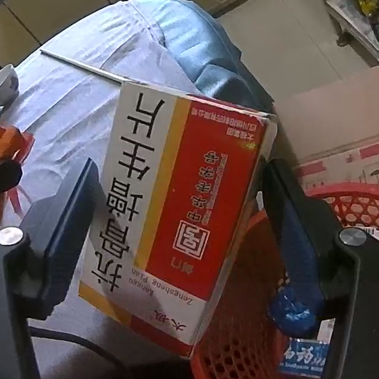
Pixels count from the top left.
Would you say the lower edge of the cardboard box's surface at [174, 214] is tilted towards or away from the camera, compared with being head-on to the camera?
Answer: away
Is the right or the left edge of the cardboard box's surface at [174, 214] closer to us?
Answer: right
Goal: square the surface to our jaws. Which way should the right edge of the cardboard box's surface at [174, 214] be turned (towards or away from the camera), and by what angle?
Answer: turn it 27 deg away from the camera
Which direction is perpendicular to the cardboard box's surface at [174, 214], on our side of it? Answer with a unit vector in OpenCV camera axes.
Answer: x=-0.41, y=0.17, z=-0.89
